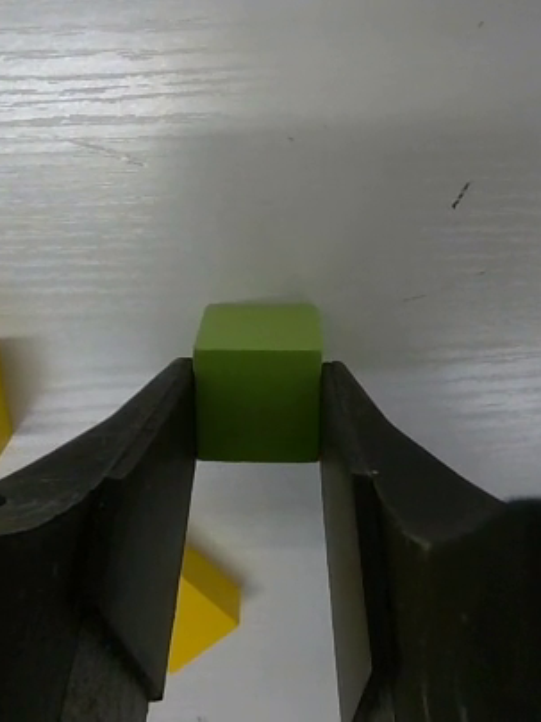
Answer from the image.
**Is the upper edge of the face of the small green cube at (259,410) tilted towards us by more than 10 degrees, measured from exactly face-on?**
Yes.

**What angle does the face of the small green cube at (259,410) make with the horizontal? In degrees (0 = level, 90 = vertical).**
5 degrees.

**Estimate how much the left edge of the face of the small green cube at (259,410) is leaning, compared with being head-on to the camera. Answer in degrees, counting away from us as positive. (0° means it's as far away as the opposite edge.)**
3

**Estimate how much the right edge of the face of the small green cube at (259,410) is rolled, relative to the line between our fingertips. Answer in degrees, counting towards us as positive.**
1

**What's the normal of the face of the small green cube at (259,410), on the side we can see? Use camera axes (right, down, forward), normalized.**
(-0.04, 0.34, -0.94)

